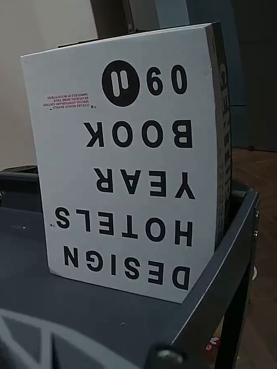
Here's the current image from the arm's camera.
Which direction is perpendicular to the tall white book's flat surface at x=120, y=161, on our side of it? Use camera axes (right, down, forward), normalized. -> (-0.30, 0.31, -0.91)
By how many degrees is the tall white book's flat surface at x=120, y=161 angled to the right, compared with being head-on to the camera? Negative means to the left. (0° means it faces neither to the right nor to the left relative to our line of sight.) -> -20
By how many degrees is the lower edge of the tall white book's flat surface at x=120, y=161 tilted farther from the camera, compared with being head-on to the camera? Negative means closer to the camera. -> 17
